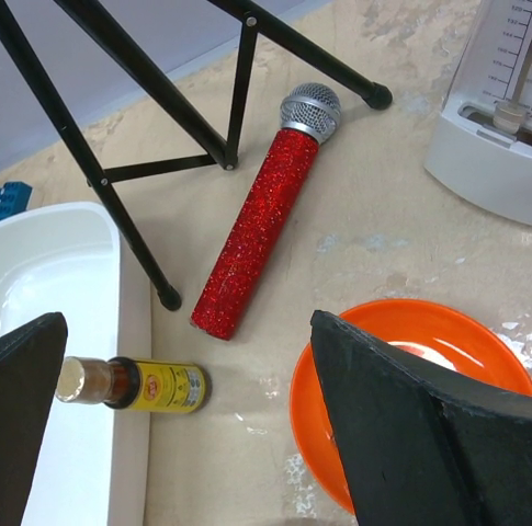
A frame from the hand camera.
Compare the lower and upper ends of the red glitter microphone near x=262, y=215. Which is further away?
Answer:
the upper end
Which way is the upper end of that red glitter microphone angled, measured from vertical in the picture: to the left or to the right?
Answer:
right
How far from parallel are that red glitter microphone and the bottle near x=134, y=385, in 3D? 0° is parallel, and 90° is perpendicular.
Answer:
88°
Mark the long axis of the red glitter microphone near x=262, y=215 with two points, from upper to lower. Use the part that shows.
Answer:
x=319, y=84 and x=210, y=334
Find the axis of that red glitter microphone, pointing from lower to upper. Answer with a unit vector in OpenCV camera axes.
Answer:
x=0.39, y=-0.92, z=0.07
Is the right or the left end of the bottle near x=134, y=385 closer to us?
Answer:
the left end
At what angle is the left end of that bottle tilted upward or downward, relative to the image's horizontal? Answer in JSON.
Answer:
{"direction": "up", "degrees": 5}
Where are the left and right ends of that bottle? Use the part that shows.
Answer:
x=58, y=378 and x=209, y=391
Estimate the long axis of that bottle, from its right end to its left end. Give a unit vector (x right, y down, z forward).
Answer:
x=-0.42, y=-0.28, z=-0.86
